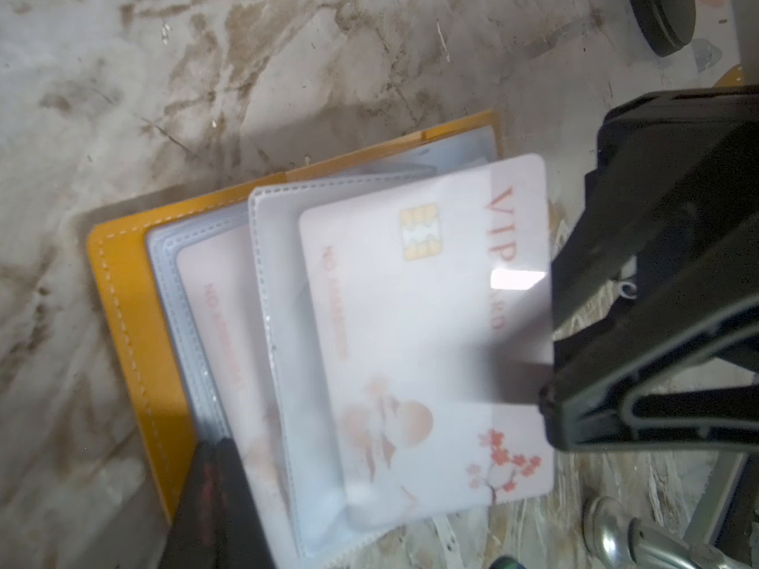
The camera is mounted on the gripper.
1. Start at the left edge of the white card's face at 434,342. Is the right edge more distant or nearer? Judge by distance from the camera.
more distant
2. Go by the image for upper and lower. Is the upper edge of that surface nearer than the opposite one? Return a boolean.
true
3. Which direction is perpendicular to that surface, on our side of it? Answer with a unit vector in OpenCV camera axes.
(0.40, 0.25, -0.88)
